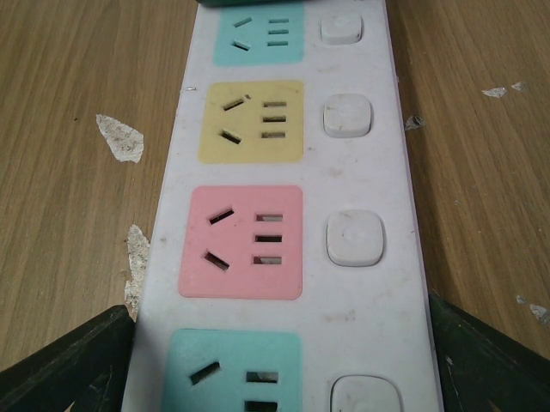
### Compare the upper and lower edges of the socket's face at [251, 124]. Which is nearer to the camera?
the lower edge

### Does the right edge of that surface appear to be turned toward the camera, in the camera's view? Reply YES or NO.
YES

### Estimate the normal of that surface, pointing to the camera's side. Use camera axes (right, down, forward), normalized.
[-0.09, -0.41, -0.91]

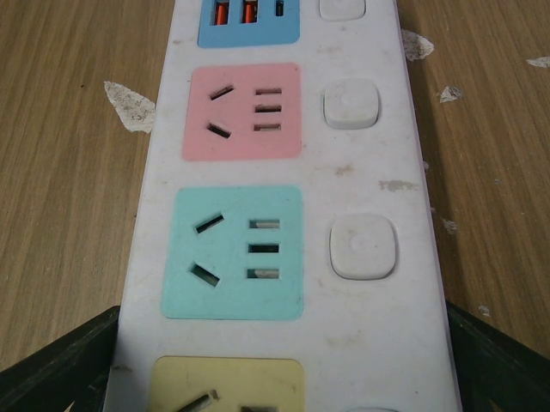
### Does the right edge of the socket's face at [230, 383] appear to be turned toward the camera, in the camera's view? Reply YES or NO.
YES

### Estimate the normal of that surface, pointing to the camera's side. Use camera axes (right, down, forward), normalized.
[-0.08, -0.31, -0.95]

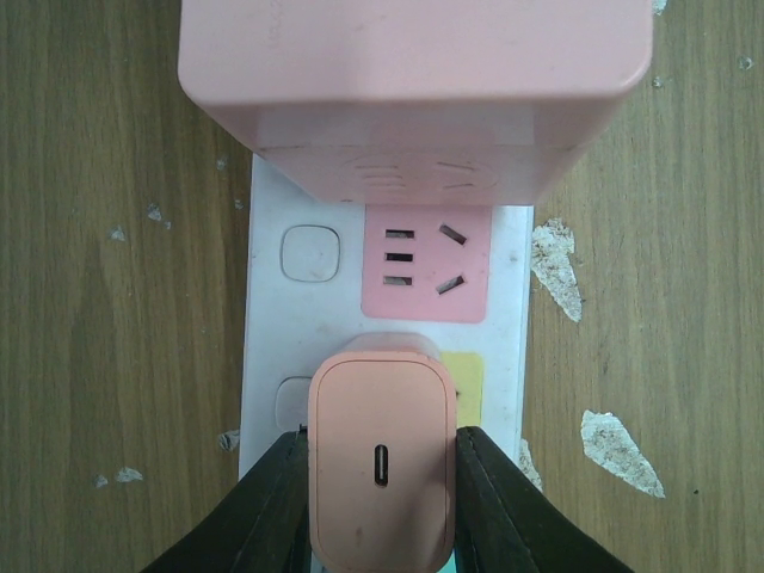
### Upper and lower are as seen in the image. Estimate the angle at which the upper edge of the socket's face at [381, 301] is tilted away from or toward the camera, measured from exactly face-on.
toward the camera by 2 deg

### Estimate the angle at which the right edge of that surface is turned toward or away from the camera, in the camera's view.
toward the camera by 3 deg

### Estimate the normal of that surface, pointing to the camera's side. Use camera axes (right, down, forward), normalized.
[-0.05, 0.01, -1.00]

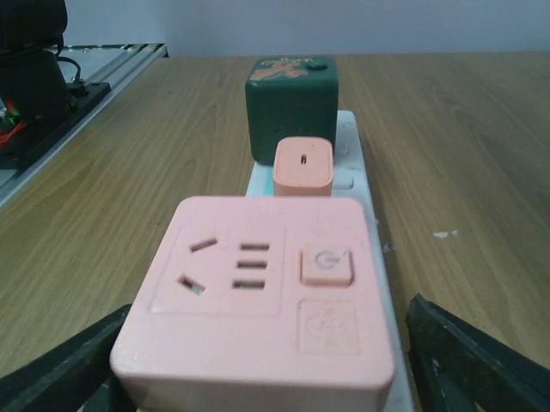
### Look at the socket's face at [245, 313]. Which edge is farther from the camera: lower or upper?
the upper edge

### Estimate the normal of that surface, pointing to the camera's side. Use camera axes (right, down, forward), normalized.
[-0.04, -0.77, -0.64]

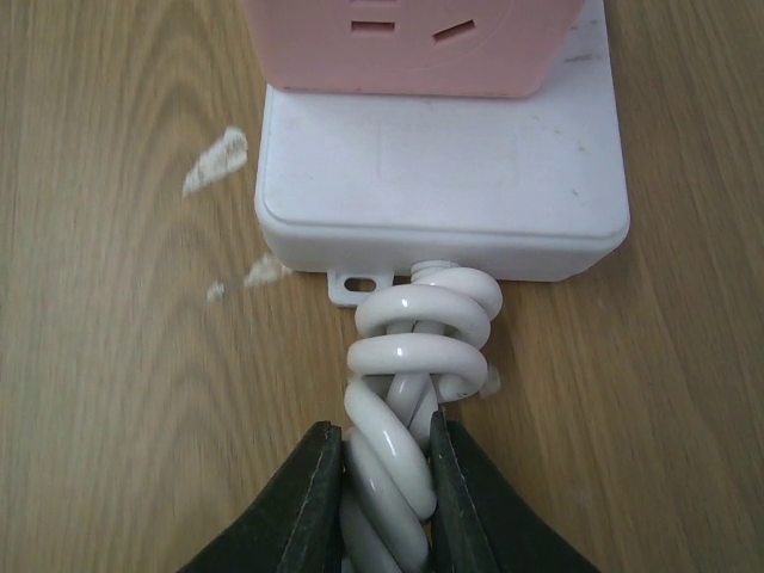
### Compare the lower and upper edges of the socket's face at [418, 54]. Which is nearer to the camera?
the upper edge

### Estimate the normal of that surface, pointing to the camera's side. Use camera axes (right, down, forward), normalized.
[-0.06, 0.97, -0.22]

